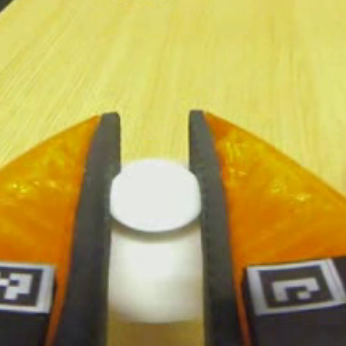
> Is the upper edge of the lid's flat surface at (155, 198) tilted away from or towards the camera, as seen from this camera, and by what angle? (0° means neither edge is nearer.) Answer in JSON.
{"direction": "away", "degrees": 40}
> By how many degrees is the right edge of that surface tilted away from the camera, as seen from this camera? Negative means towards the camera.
-2
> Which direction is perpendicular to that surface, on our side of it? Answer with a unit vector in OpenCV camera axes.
[-0.01, -0.69, -0.73]
